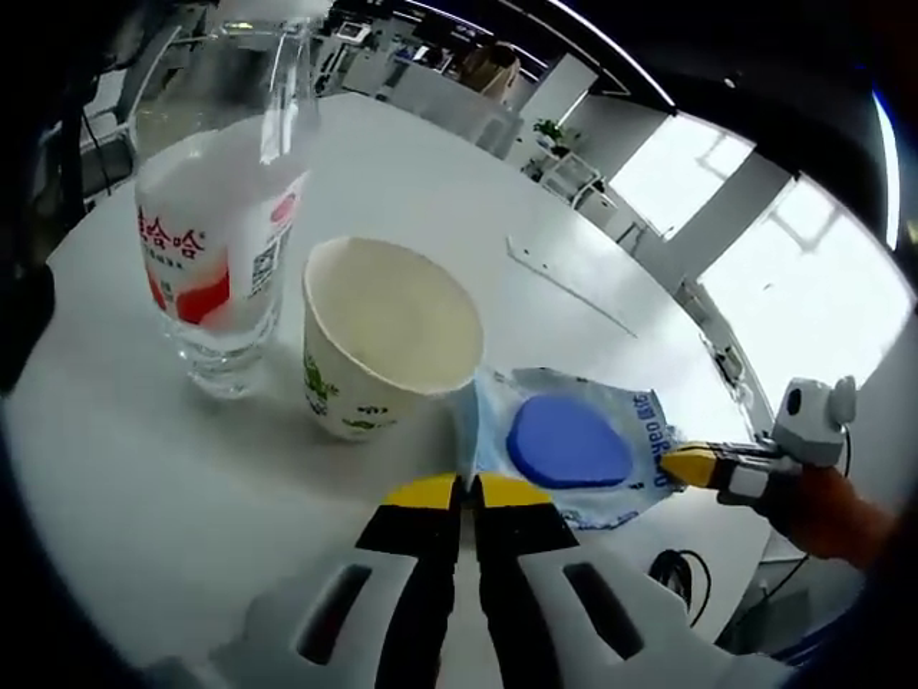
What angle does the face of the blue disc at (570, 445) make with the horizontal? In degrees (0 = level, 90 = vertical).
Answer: 3°.
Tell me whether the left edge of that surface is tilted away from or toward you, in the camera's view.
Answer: Toward.
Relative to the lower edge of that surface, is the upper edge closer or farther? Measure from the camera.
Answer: Farther.
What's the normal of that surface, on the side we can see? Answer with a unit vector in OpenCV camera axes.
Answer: x=0.46, y=-0.61, z=-0.65
